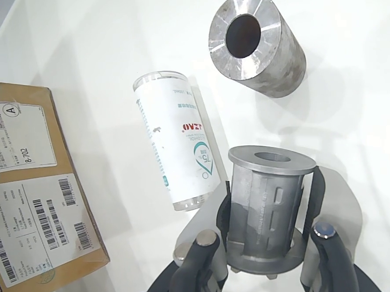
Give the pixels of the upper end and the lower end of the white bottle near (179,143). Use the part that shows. (153,72) and (203,206)
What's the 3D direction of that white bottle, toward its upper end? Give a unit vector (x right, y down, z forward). x=-0.31, y=-0.94, z=0.09
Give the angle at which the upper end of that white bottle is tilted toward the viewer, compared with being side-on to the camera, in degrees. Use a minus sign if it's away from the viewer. -8
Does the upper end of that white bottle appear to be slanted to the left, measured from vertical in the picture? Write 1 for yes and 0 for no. 1
